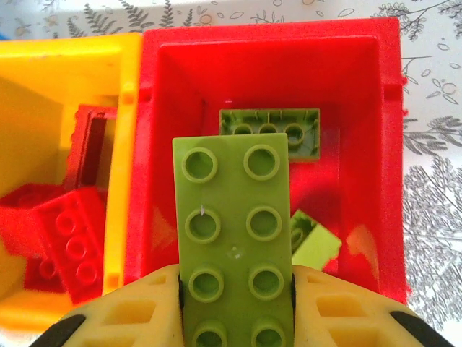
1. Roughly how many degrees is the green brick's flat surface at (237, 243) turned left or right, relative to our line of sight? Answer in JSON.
{"direction": "left", "degrees": 2}
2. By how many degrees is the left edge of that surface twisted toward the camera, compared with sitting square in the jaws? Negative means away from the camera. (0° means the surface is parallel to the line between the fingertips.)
-2
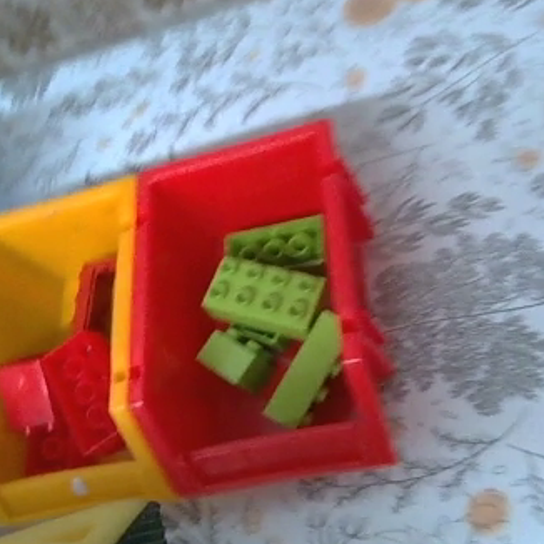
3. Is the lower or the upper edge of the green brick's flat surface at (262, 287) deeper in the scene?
Upper
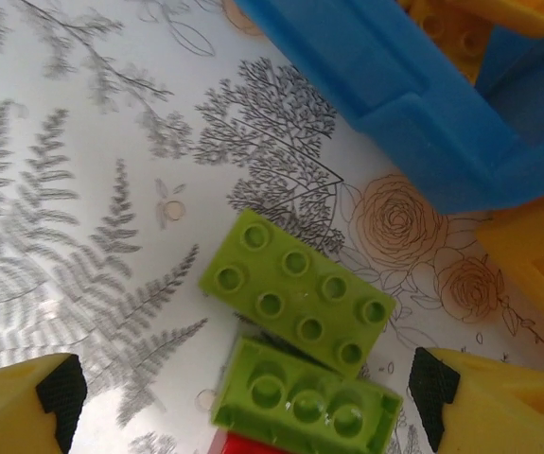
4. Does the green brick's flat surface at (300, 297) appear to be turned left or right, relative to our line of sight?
Right
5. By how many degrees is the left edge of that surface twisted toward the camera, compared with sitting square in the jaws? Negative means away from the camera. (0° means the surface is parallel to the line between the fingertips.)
7
